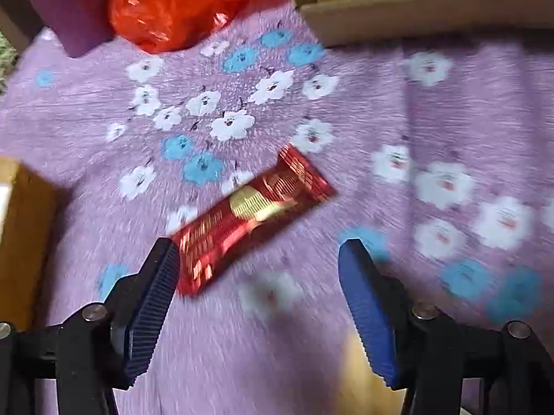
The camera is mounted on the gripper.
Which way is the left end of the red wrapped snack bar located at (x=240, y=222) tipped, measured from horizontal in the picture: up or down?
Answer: Down.
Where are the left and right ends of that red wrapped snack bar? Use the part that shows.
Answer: (x=166, y=279) and (x=313, y=163)
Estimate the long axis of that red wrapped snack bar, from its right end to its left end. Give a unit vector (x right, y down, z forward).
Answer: [-0.78, 0.62, 0.06]
